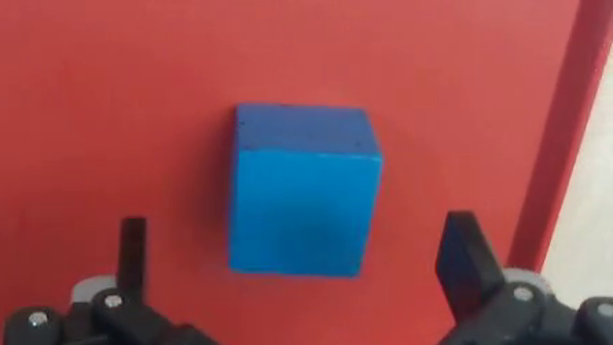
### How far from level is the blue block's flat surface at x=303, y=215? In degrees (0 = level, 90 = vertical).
1 deg

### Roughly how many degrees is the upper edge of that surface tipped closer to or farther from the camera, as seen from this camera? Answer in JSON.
{"direction": "closer", "degrees": 27}

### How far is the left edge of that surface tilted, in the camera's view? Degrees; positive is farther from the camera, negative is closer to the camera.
-4

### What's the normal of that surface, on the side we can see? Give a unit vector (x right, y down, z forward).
[0.07, 0.40, -0.91]

